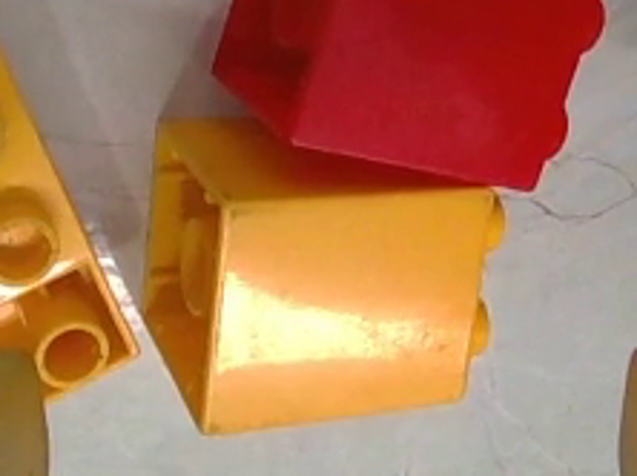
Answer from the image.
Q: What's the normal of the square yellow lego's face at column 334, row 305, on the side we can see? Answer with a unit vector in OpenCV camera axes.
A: [0.39, 0.40, -0.83]
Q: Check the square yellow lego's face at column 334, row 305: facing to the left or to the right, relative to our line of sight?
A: right
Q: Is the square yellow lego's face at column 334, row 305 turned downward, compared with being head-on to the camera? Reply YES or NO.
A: YES
